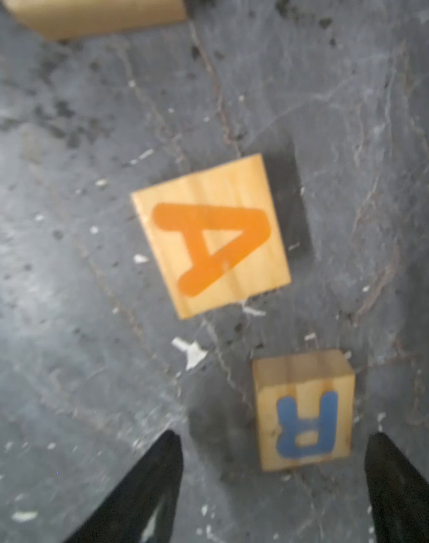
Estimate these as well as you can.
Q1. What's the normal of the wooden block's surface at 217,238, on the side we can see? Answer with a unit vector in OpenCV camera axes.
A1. x=-0.03, y=0.34, z=-0.94

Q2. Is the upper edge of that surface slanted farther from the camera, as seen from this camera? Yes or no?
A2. No

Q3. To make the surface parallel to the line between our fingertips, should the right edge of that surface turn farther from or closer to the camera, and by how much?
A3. Turn it 10 degrees closer to the camera

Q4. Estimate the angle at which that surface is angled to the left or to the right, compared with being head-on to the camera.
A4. 1 degree left

